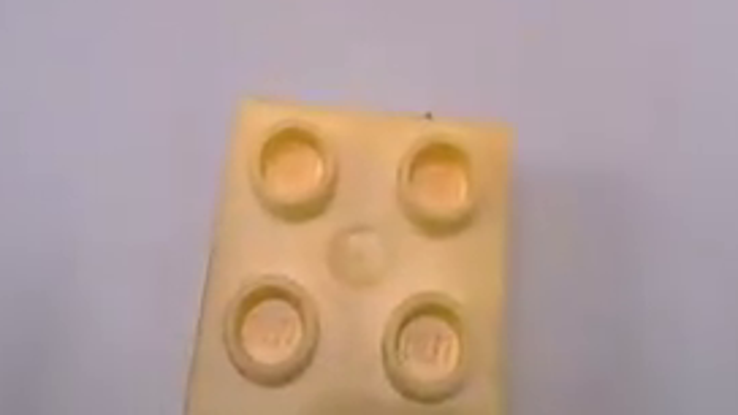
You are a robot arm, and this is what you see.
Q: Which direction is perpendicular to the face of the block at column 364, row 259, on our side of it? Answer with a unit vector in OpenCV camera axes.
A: x=0.01, y=-0.28, z=-0.96
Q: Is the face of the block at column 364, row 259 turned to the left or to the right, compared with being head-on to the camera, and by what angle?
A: 0 degrees
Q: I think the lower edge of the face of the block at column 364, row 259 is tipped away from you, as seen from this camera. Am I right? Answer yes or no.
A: no
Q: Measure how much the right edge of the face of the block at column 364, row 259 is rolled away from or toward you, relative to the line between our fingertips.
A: away by 2 degrees
